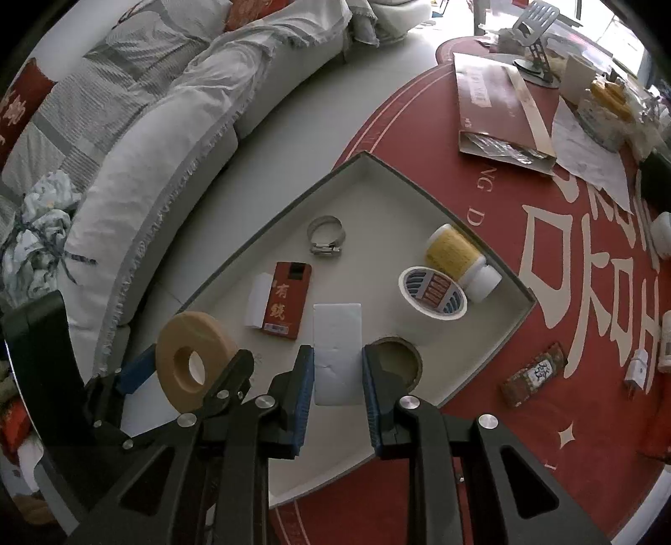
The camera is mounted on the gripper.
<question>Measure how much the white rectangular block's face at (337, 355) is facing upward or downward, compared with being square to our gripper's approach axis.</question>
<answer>25° up</answer>
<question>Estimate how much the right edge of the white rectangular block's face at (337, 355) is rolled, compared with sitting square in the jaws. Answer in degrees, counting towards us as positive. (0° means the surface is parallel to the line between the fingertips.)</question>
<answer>-1</answer>
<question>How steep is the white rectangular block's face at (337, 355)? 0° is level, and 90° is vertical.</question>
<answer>16°</answer>
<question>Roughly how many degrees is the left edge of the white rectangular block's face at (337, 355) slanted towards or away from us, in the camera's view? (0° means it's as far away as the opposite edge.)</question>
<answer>1° towards</answer>
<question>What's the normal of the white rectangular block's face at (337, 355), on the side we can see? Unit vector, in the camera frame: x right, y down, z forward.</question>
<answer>[0.01, -0.22, -0.97]</answer>
